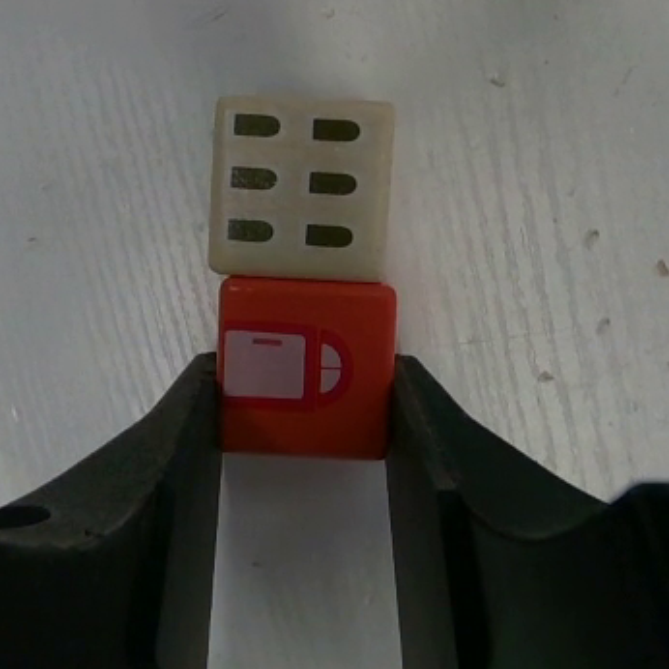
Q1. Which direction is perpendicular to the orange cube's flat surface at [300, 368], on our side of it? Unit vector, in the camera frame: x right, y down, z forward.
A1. [0.04, 0.22, -0.98]

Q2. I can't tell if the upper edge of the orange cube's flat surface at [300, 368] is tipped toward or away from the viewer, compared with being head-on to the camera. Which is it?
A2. toward

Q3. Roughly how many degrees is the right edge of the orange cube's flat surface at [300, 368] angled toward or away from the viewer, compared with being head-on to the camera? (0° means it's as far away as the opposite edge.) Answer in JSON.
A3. {"direction": "none", "degrees": 0}

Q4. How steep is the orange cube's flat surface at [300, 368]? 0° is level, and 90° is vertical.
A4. 5°

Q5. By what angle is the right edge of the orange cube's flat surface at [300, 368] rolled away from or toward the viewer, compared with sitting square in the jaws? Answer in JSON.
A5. {"direction": "away", "degrees": 1}

